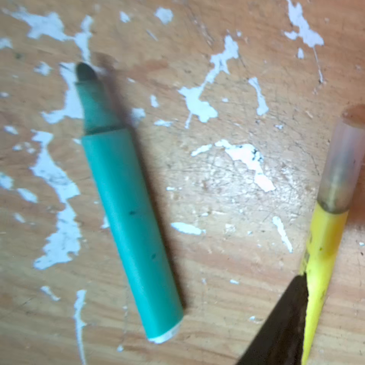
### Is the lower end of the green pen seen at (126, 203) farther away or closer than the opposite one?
Farther away.

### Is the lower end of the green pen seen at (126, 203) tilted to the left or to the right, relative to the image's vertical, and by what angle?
Right by 18 degrees.

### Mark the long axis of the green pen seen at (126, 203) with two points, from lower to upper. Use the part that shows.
(170, 338) and (81, 62)

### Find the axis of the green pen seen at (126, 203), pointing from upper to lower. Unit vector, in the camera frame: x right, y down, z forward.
x=0.26, y=0.94, z=0.24

